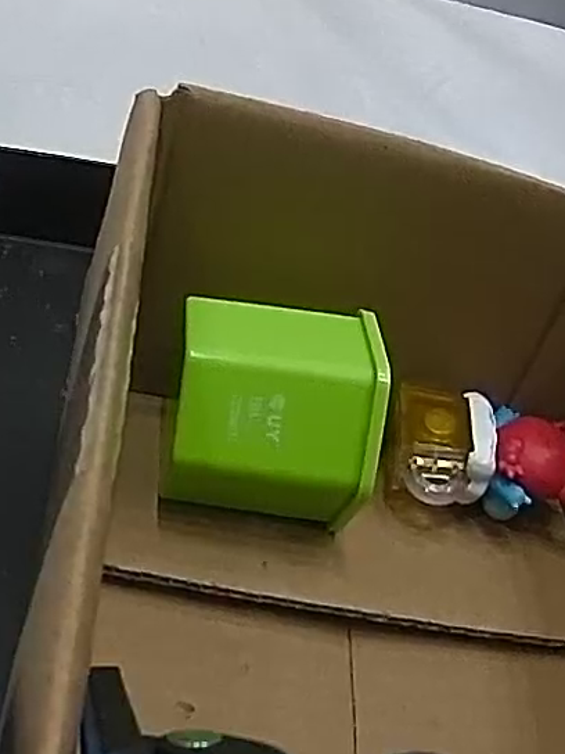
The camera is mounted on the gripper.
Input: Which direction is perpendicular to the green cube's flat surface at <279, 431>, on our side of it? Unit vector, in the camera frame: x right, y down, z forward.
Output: (0.15, 0.11, -0.98)
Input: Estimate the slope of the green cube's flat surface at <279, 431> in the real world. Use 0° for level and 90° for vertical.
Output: 53°
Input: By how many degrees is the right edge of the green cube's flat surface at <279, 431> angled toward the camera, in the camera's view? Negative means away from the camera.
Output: -8
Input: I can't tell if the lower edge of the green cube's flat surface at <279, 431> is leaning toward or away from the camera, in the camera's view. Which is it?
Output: away
